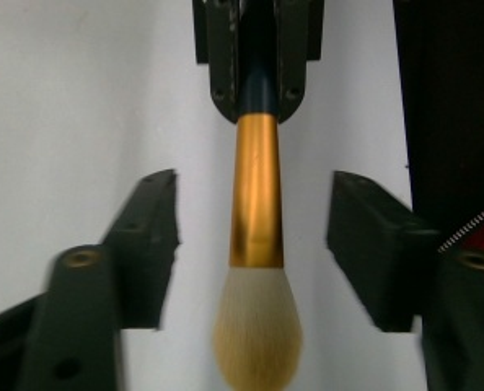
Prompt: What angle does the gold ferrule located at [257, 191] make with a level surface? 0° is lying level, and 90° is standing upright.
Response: 2°.

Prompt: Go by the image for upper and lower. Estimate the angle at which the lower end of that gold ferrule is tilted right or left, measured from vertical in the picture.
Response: 0°.

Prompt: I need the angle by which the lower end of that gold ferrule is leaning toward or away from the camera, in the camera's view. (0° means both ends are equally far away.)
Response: 14° toward.

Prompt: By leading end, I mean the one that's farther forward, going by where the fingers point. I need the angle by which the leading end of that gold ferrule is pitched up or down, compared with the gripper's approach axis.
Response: 60° up.

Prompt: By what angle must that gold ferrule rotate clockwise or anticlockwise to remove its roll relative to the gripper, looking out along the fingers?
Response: Turn it 1° anticlockwise.

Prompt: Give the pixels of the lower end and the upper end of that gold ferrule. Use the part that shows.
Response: [257, 267] and [256, 114]

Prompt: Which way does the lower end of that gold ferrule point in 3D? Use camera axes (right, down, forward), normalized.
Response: x=-0.01, y=0.97, z=-0.22

